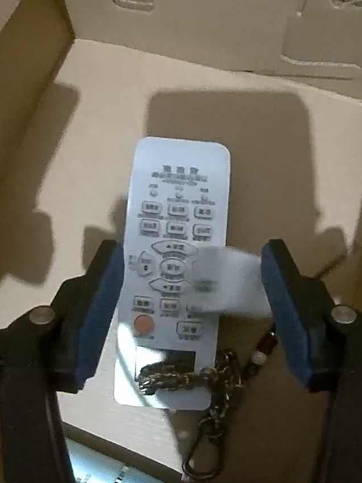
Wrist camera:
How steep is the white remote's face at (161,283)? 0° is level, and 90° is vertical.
6 deg.
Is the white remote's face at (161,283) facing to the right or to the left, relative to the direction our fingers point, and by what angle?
To the left by 4 deg.
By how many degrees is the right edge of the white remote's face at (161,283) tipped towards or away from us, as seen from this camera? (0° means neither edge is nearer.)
Towards us by 9 deg.
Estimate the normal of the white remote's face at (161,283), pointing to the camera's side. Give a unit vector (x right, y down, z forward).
x=-0.10, y=0.01, z=-0.99
